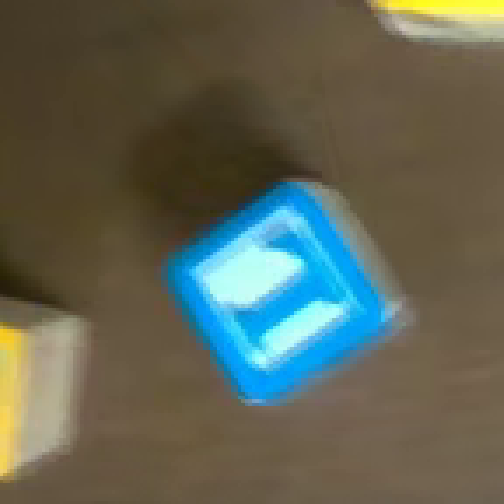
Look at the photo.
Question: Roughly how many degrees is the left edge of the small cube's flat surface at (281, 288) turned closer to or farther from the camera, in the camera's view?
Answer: 11 degrees farther

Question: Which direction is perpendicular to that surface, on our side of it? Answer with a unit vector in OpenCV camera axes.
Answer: x=-0.22, y=0.02, z=-0.98

